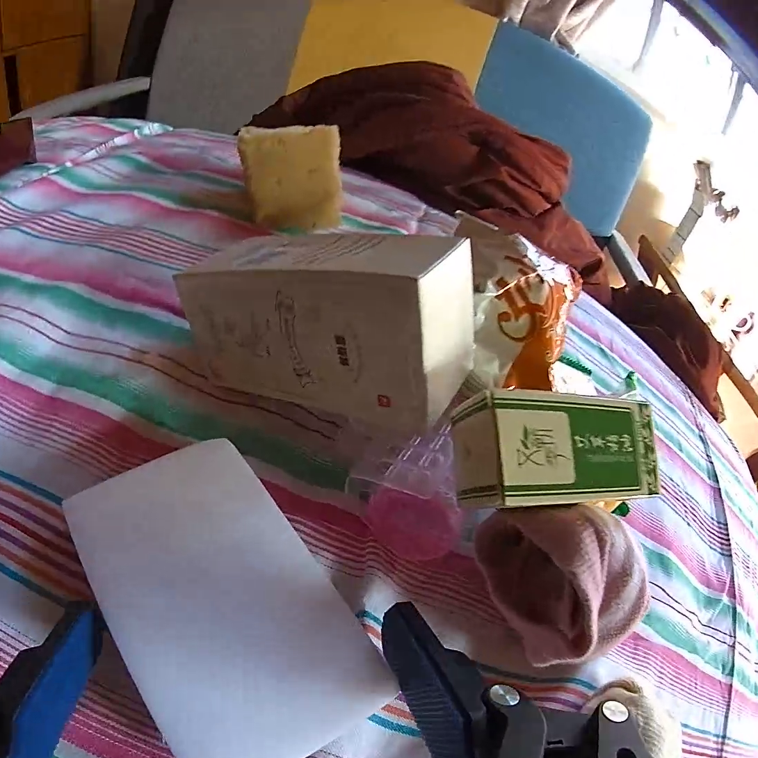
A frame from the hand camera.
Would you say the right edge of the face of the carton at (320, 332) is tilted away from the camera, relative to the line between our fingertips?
no
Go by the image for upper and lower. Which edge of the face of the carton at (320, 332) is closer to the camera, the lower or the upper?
the upper edge
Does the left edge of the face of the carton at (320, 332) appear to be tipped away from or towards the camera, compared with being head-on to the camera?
away from the camera
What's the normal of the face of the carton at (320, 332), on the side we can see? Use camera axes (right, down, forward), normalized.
(-0.44, 0.49, -0.75)
